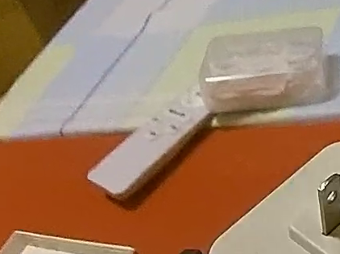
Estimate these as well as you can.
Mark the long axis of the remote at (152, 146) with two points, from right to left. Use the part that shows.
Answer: (204, 98) and (101, 194)
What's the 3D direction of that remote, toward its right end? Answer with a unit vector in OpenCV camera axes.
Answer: [0.68, -0.61, 0.41]
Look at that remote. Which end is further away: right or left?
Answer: Right
